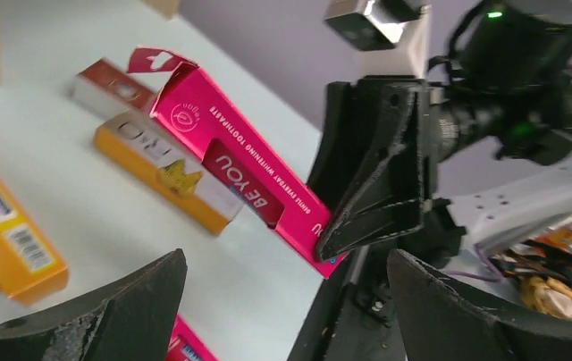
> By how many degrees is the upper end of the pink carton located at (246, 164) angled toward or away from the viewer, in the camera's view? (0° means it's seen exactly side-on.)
Toward by 25 degrees
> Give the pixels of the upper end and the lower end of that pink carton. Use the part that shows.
(138, 47) and (340, 265)
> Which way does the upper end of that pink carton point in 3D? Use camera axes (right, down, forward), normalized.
[-0.59, -0.67, -0.45]
